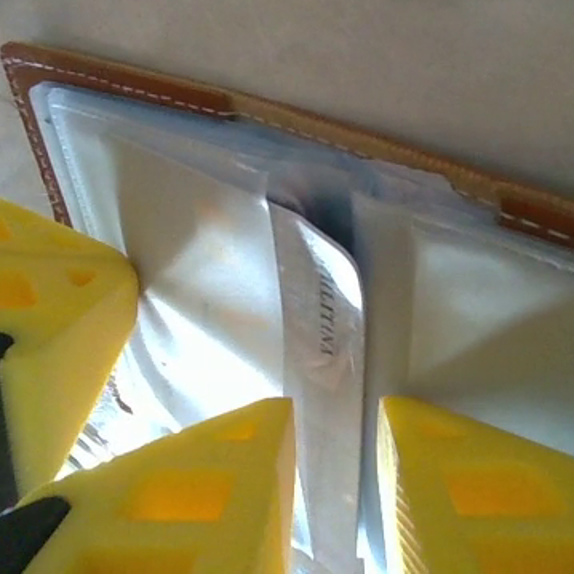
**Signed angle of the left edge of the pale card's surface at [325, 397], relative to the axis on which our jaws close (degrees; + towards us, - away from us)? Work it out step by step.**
Normal (right, down, forward): [-0.61, 0.52, -0.60]
Line between the fingertips: [1.00, -0.01, -0.07]
Result: -35

